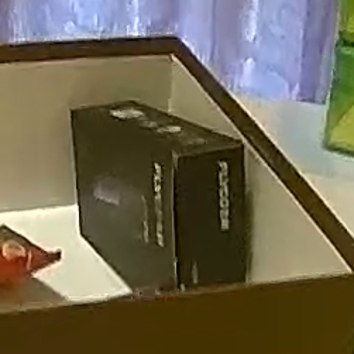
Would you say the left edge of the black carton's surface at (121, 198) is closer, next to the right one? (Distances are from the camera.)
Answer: no
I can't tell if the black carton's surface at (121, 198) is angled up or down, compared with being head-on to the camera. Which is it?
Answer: down
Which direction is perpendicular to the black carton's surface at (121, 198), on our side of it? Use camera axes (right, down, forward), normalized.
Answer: (-0.87, 0.14, -0.47)
